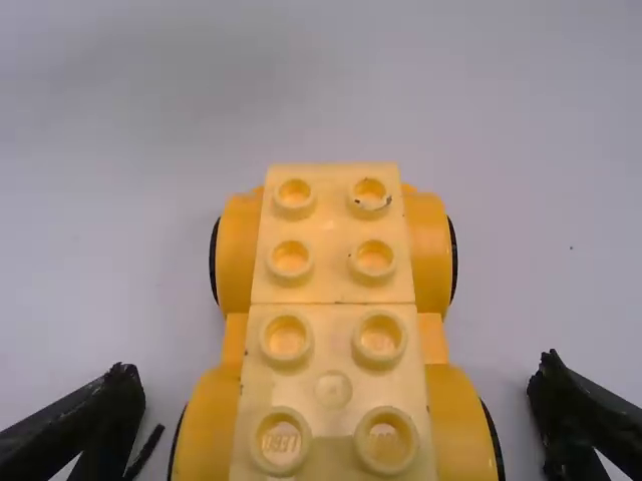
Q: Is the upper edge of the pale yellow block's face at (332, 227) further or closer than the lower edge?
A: Further
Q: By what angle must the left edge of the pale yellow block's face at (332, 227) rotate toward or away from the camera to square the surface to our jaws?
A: Turn it 1 degree toward the camera
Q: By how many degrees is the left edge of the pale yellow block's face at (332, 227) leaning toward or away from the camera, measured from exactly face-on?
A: 1 degree away
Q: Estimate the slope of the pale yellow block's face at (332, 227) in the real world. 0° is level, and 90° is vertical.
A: 2 degrees
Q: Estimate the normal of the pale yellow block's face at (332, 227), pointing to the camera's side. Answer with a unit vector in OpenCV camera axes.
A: [-0.04, -0.53, -0.85]
